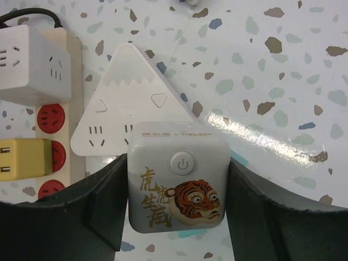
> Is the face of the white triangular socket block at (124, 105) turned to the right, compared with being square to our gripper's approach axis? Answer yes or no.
No
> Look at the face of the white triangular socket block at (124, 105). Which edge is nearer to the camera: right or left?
Right
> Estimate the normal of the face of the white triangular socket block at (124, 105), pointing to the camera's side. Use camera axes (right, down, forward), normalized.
[-0.20, 0.09, -0.98]
